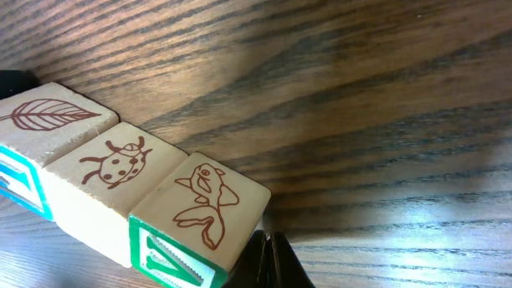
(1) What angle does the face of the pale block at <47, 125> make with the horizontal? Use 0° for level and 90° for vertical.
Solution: 84 degrees.
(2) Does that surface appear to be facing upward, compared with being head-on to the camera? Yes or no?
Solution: Yes.
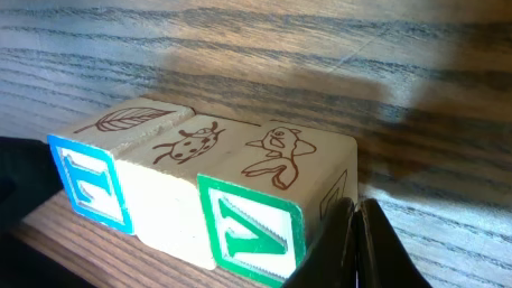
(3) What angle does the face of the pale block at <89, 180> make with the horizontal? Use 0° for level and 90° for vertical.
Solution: 2 degrees.
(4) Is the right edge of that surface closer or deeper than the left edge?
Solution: Closer.
